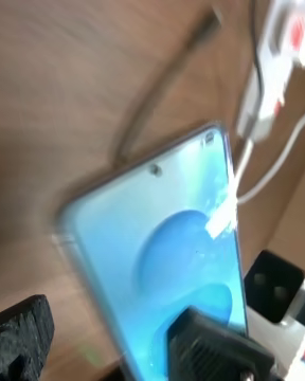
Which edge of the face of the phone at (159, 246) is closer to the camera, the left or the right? Left
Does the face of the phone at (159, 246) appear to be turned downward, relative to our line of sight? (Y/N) Y
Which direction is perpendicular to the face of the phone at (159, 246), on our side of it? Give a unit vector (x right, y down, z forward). (0.58, 0.31, -0.76)
